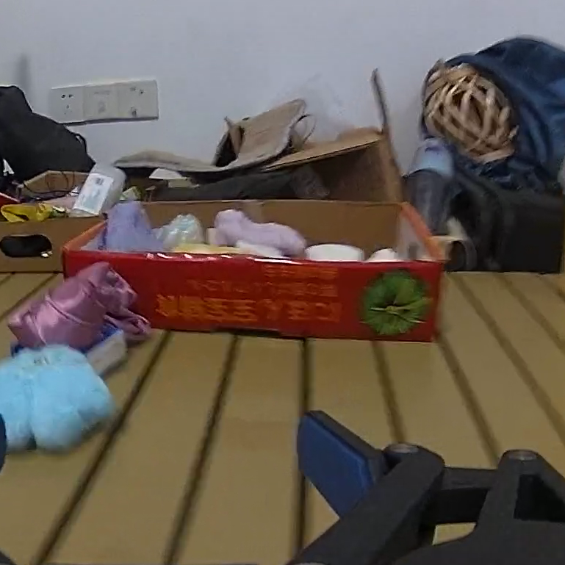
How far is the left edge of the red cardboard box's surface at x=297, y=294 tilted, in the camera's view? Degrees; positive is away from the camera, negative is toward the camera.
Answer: 3
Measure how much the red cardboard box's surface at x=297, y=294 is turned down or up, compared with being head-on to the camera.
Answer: 24 deg down
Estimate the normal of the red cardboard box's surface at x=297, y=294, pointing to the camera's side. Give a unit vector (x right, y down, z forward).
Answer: [-0.07, 0.39, -0.92]
